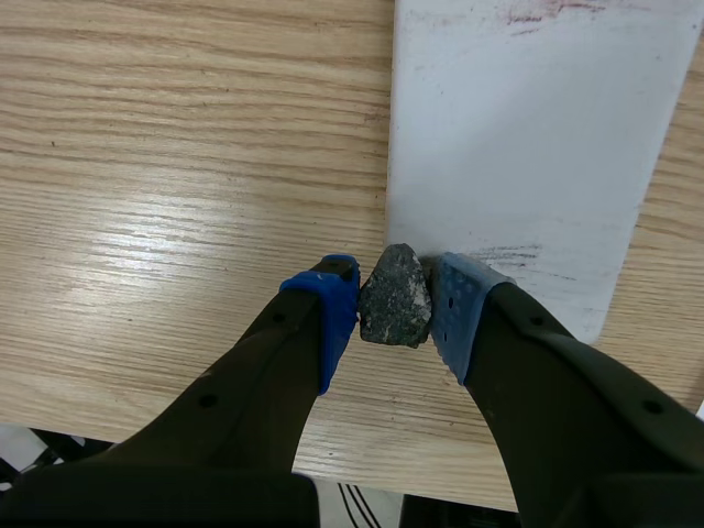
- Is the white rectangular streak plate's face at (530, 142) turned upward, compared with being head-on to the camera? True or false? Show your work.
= Normal (right, down, forward): (-0.14, 0.44, -0.89)
Result: False.
